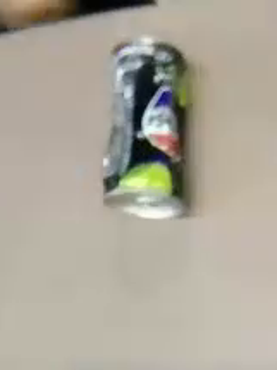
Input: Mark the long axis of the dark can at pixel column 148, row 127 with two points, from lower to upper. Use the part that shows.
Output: column 143, row 217 and column 149, row 38
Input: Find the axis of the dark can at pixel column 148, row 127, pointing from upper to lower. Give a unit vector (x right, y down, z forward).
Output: x=-0.07, y=0.94, z=-0.34
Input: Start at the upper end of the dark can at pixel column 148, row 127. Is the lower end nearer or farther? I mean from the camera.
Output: nearer
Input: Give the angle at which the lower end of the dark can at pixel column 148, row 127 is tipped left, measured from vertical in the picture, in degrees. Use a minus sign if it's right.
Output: 2
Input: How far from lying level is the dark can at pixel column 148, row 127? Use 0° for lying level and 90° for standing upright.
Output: 0°
